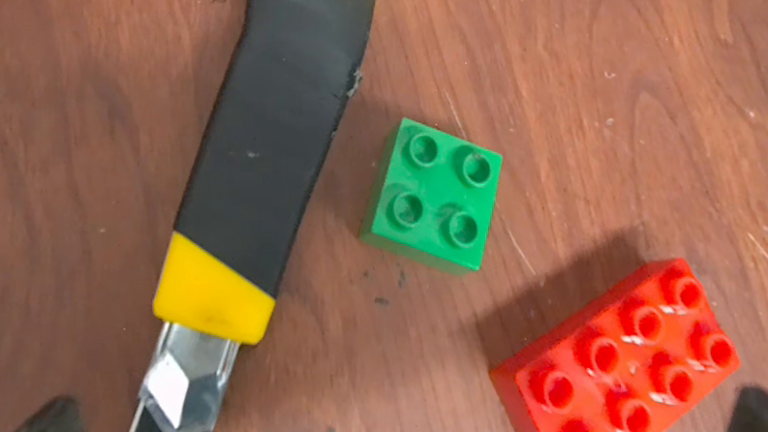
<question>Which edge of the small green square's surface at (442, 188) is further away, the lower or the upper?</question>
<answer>upper</answer>
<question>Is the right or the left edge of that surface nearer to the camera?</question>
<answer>left</answer>
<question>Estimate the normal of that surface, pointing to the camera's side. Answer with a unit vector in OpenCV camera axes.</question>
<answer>x=0.21, y=-0.14, z=-0.97</answer>
